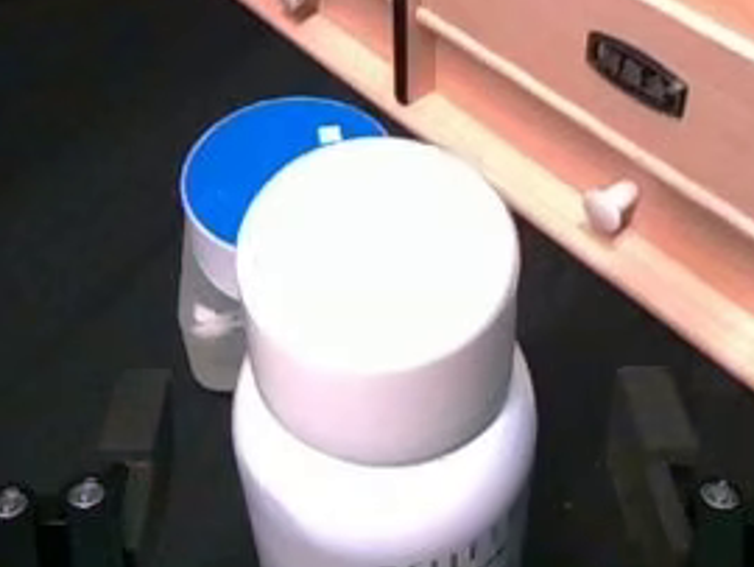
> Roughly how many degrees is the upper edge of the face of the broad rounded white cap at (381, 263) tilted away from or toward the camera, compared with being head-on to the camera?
33° away.
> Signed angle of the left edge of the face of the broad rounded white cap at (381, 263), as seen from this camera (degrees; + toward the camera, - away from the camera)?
-5
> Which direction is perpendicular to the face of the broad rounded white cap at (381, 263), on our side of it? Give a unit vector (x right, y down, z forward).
[-0.08, -0.53, -0.84]
